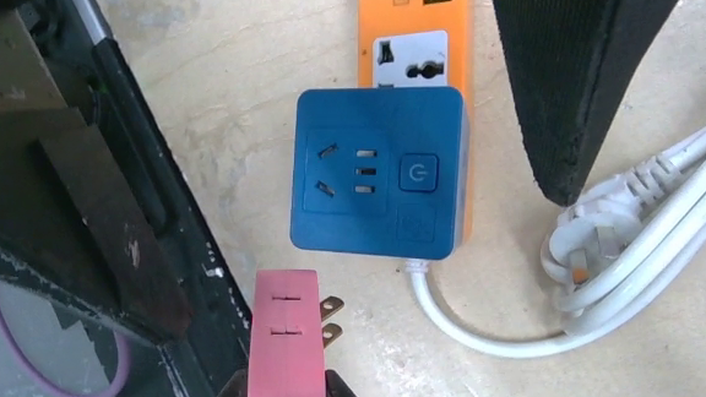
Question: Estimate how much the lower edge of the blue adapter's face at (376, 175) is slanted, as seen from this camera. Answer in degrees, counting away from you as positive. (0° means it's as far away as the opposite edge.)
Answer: 1

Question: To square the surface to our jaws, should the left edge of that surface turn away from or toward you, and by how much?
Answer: turn it 22° toward me

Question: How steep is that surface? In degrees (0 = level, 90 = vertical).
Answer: 2°

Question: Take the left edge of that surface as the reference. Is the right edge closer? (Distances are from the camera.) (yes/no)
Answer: yes

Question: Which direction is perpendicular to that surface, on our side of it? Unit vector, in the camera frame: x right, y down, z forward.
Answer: (-0.27, 0.05, -0.96)

